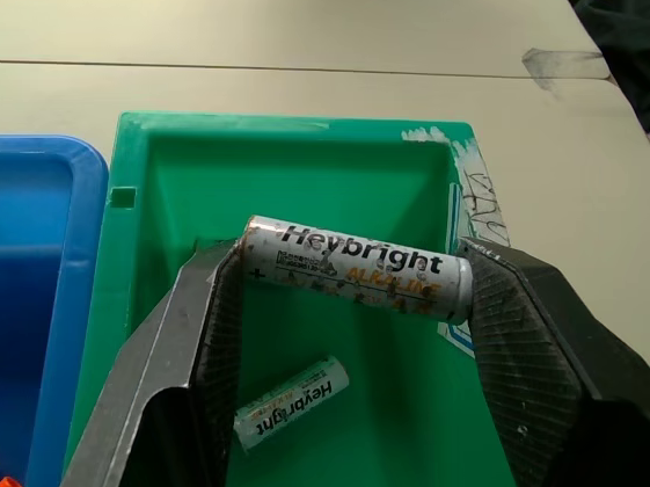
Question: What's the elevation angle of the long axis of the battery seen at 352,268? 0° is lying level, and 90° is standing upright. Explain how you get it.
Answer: Ends: right 473,297; left 241,241
Axis, left to right (right, down, forward): x=0.97, y=0.23, z=-0.05
Up: x=0.25, y=-0.45, z=-0.86
Result: 10°.

